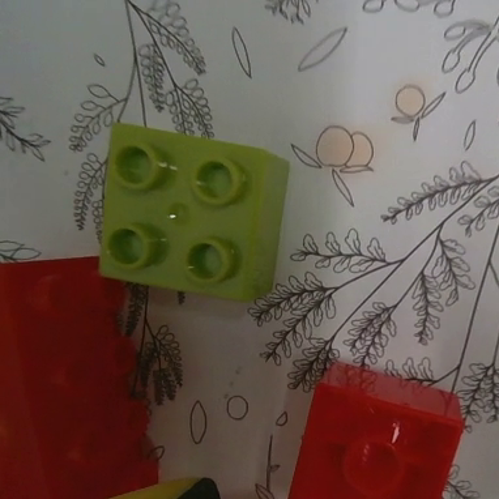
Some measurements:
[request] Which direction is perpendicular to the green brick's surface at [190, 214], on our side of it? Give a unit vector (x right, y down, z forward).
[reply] (-0.32, 0.08, -0.95)
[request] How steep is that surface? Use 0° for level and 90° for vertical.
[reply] 2 deg
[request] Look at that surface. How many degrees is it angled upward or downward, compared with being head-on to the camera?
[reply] downward by 2 deg
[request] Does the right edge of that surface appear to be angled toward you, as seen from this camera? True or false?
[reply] true
